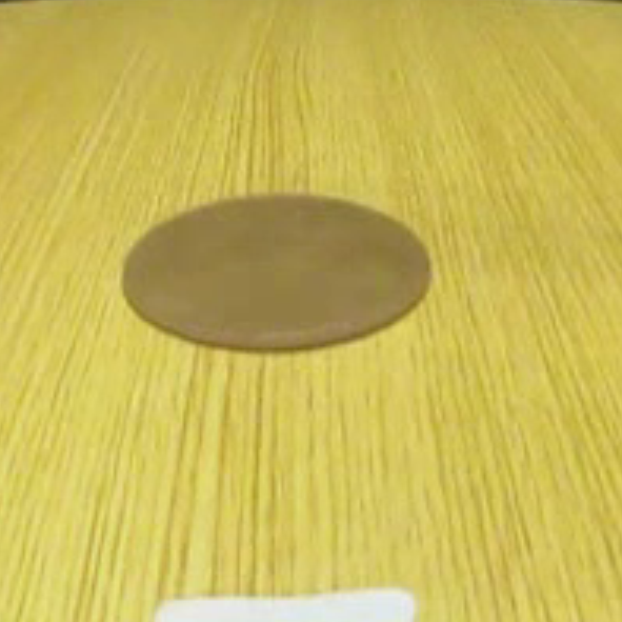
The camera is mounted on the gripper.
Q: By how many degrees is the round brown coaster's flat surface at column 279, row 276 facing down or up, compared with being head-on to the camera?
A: Up by 57°.
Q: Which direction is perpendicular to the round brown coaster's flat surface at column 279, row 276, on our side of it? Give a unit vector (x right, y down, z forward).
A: [0.01, -0.82, -0.57]
